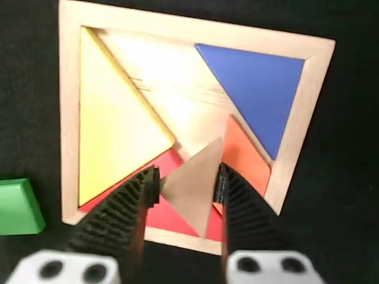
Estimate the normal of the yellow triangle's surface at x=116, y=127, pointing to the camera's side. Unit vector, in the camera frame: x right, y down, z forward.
(-0.12, 0.33, -0.94)

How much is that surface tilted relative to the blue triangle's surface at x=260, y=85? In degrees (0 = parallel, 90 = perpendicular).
4 degrees

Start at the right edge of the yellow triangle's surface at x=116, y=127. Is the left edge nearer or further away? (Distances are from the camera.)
Further away

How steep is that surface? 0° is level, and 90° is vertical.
3 degrees

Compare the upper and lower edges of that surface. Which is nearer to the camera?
The upper edge

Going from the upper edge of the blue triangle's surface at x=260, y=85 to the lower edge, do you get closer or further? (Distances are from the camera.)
Further

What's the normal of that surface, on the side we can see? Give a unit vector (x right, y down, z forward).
(-0.13, 0.39, -0.91)

